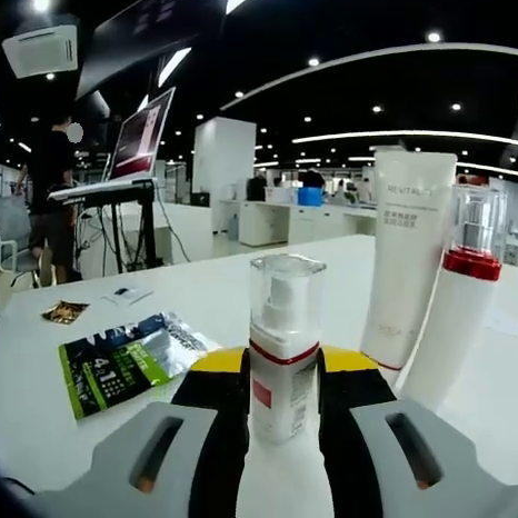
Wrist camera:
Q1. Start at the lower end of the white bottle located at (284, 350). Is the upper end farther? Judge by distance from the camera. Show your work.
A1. Ends: upper (290, 255); lower (276, 443)
Axis, lower to upper (right, down, forward): x=0.04, y=-0.98, z=-0.19
Result: No

